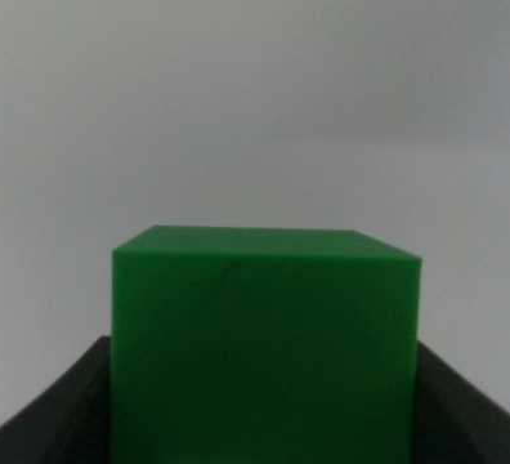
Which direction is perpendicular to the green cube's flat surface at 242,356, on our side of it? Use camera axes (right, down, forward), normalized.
(0.08, 0.05, -1.00)
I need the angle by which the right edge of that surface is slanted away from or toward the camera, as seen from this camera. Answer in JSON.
{"direction": "away", "degrees": 4}
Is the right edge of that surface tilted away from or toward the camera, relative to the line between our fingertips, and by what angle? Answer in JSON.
{"direction": "away", "degrees": 2}
